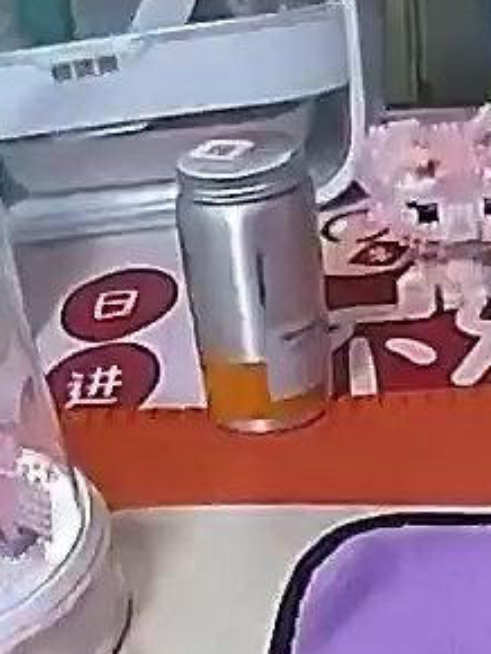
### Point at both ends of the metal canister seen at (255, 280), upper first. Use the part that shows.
(232, 131) and (280, 429)

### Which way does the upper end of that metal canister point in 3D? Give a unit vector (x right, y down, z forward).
x=-0.16, y=-0.89, z=-0.42

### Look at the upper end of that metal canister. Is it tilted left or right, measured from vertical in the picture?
left

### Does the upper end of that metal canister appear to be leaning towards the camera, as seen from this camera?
yes

